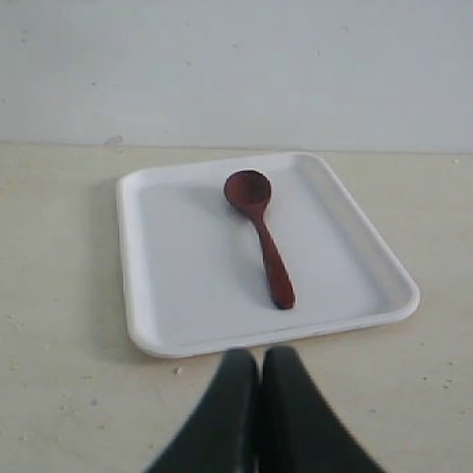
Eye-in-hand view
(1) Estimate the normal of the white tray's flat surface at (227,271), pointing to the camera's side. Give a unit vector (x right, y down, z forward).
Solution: (-0.03, -0.85, -0.53)
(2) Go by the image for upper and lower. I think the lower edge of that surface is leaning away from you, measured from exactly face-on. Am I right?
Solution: No
